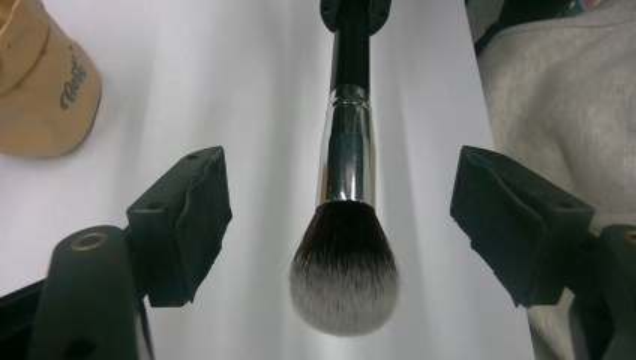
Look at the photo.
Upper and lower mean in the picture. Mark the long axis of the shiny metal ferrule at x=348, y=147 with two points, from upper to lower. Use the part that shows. x=353, y=86 and x=343, y=206
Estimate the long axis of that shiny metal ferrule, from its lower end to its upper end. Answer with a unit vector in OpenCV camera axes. (0.11, -0.85, 0.52)
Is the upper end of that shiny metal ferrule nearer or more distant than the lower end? More distant
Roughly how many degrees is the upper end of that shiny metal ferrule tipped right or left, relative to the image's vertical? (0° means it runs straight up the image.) 4 degrees right
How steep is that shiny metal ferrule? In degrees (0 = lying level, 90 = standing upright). 12 degrees
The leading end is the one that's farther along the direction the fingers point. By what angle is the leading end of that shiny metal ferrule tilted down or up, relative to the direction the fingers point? 41 degrees up
